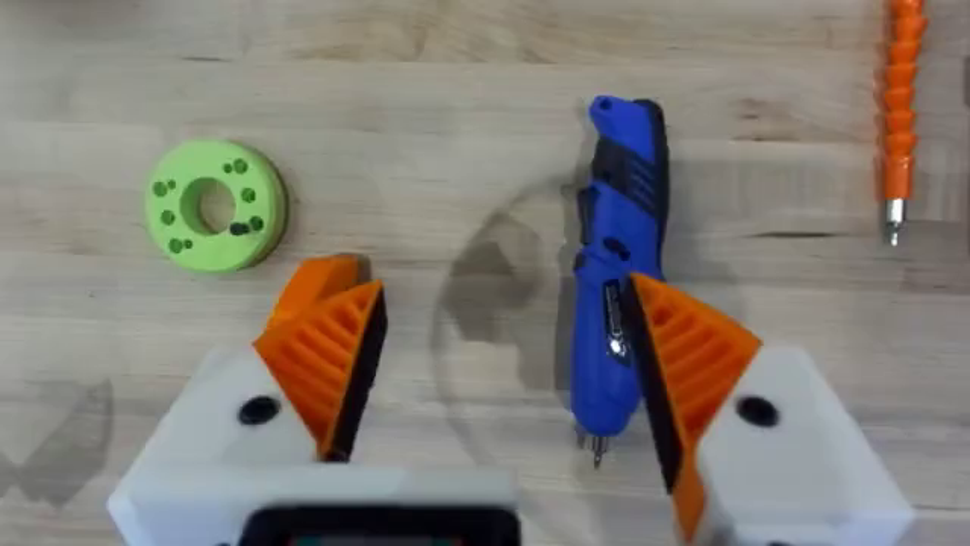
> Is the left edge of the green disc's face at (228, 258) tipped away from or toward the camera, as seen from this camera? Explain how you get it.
Normal (right, down, forward): [-0.09, 0.07, -0.99]
Result: away
